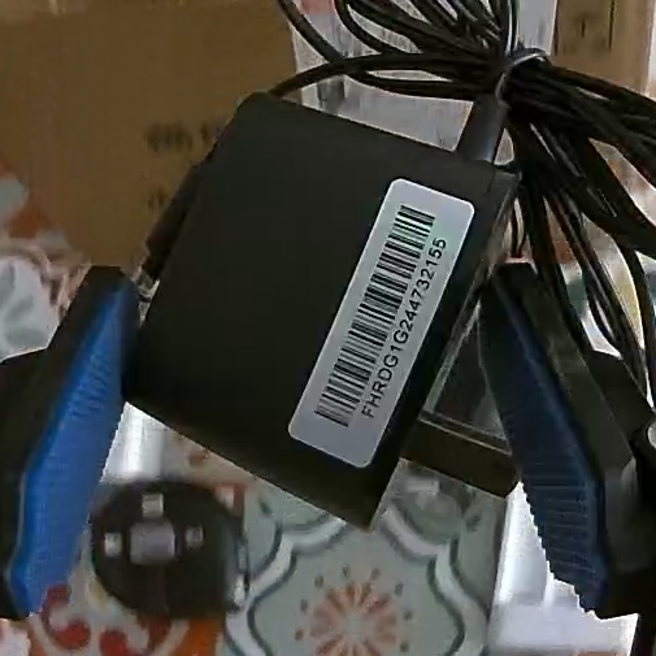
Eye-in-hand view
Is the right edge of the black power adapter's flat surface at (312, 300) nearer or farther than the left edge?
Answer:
Nearer
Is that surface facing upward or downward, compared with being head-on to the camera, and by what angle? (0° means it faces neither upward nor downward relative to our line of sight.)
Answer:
Upward by 6 degrees
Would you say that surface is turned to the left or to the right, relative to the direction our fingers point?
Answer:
To the left
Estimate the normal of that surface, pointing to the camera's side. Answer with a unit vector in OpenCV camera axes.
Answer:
[-0.25, -0.07, -0.97]
